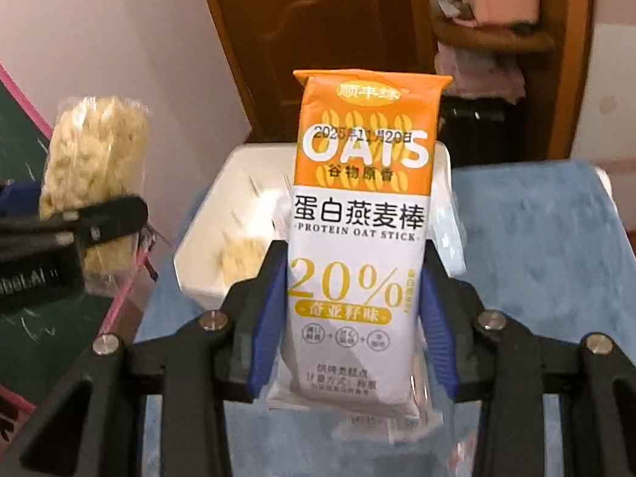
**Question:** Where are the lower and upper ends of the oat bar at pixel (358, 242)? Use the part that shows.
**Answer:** (338, 414) and (376, 68)

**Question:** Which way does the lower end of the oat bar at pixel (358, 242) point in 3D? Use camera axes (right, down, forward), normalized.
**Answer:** x=-0.10, y=0.98, z=0.19

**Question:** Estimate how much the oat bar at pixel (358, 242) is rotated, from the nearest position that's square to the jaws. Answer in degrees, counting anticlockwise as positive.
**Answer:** -6

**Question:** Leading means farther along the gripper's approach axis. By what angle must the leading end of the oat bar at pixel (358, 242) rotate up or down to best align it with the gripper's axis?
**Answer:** turn it 72 deg down

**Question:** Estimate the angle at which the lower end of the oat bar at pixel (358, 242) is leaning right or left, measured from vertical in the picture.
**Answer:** 6 deg left

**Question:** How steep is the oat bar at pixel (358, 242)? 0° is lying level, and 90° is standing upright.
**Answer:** 44 deg

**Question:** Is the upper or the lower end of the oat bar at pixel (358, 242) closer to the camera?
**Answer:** upper

